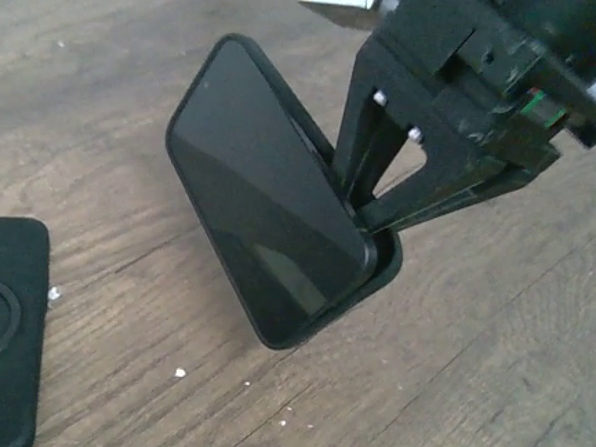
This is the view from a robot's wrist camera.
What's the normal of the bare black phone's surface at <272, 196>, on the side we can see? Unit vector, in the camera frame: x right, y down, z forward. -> (-0.62, -0.08, -0.78)
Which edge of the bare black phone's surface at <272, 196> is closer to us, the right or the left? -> right
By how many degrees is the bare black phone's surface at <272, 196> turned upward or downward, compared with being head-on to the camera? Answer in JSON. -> {"direction": "up", "degrees": 8}
